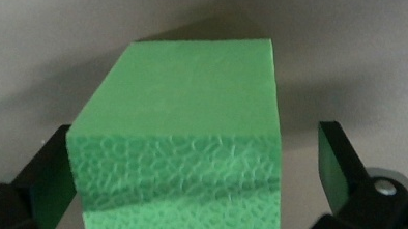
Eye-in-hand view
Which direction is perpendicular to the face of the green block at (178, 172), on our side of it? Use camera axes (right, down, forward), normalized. x=-0.09, y=0.59, z=-0.80
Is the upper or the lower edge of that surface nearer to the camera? the upper edge
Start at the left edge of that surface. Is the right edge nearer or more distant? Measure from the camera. nearer
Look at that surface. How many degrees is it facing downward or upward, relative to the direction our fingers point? 11° downward
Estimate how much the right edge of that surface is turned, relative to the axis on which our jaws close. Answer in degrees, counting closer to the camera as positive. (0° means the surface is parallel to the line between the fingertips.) 3
